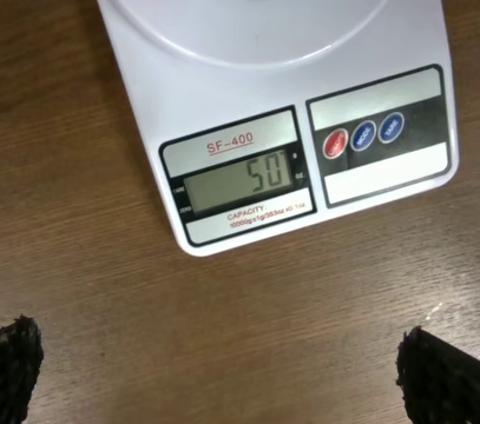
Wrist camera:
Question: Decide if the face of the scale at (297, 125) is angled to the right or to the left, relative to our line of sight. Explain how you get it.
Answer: Normal (right, down, forward): x=0.11, y=0.27, z=-0.96
Result: To the right.

